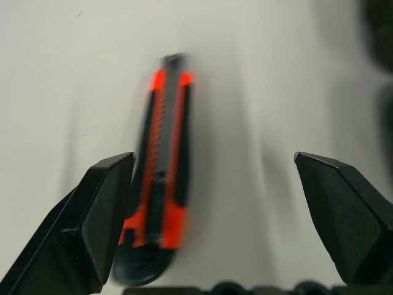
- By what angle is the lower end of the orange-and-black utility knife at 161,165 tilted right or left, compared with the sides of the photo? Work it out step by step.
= Ends: lower 150,286; upper 172,52
Result: left by 5°
